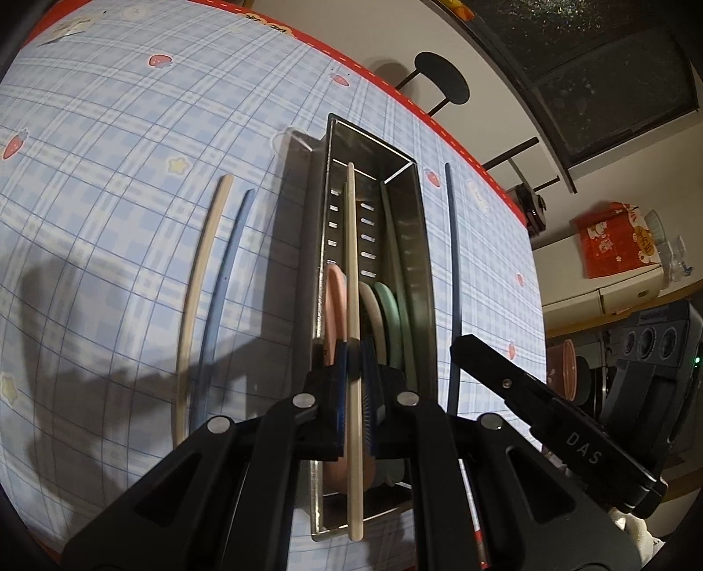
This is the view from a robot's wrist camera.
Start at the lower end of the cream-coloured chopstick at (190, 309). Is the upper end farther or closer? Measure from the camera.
farther
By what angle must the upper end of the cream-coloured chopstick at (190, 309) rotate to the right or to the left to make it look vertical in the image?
turn it 10 degrees left
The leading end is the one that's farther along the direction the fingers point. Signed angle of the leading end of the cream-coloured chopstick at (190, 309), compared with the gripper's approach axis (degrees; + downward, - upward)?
-54
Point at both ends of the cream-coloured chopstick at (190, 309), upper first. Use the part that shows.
(228, 173) and (181, 448)
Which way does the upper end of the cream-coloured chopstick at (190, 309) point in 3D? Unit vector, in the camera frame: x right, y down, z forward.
x=0.03, y=-0.94, z=0.34
